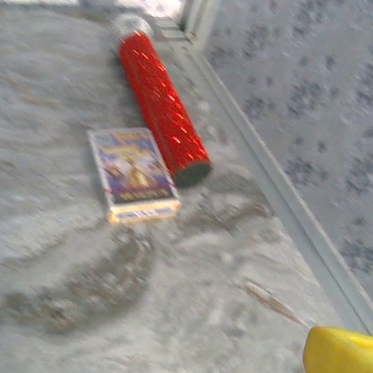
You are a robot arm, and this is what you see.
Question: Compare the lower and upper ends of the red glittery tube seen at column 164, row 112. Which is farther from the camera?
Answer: Upper

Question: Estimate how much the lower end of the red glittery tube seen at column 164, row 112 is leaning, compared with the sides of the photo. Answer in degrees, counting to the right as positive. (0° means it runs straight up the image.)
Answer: 26

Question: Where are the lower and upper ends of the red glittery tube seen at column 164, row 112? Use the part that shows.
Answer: column 198, row 182 and column 127, row 37

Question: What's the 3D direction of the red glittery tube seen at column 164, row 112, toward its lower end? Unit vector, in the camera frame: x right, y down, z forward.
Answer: x=0.36, y=0.79, z=-0.50

